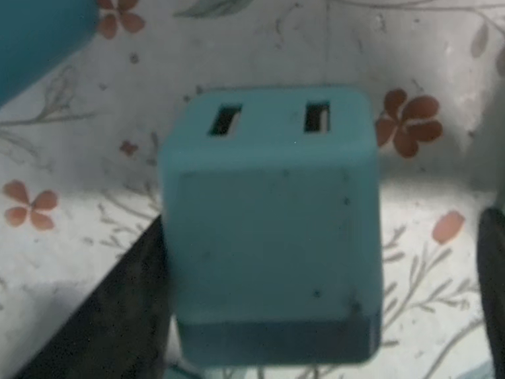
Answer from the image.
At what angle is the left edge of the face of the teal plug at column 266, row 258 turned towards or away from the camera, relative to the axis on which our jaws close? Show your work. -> Normal (right, down, forward): (-0.18, 0.53, -0.83)
Line between the fingertips: (0.99, 0.02, -0.14)
Result: 3° away from the camera.
